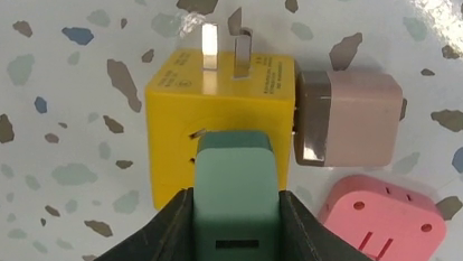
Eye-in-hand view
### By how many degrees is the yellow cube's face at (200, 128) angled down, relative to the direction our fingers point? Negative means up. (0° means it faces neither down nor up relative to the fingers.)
-23

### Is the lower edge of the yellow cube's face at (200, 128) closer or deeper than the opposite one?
Deeper

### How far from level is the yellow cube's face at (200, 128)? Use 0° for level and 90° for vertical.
2 degrees

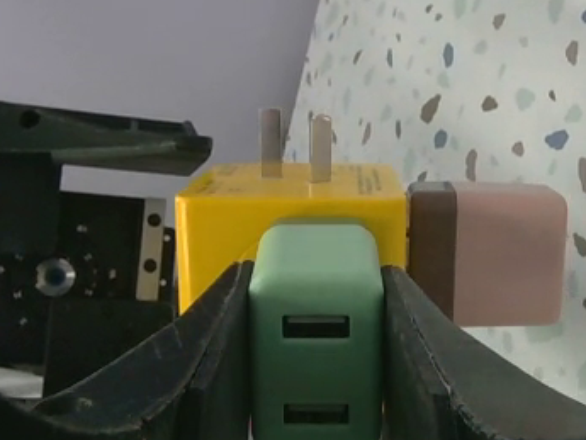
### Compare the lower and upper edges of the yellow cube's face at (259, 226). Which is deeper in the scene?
The lower edge

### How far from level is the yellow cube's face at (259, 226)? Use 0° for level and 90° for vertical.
69 degrees

